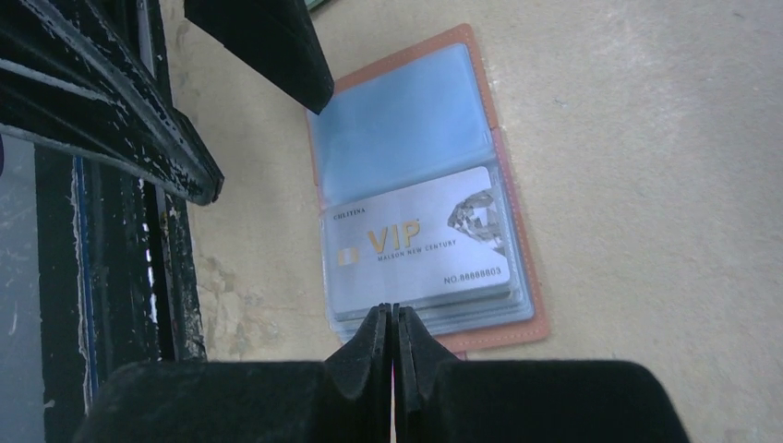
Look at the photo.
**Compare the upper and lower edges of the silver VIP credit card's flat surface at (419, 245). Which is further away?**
The upper edge.

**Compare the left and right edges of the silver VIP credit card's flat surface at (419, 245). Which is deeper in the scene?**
The left edge.

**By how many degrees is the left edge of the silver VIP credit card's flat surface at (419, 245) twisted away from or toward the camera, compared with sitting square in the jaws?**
Away from the camera by 22°.

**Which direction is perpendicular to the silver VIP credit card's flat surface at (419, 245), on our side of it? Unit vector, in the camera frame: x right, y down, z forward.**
[-0.39, -0.22, -0.89]

